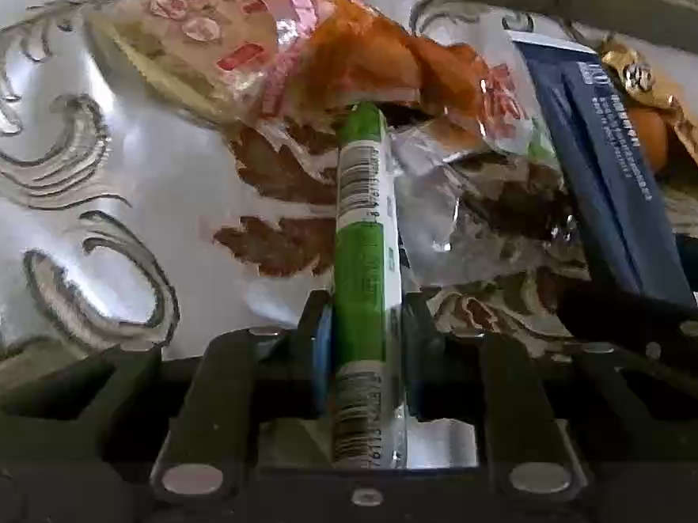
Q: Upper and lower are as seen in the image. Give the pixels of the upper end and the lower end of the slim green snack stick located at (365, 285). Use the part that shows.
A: (365, 103) and (365, 467)
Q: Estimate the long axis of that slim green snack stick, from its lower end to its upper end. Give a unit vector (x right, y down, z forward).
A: [0.02, -0.77, 0.63]
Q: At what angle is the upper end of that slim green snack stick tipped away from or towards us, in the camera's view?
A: 41 degrees away from us.
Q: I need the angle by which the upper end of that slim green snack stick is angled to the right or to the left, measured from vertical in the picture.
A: 0 degrees.
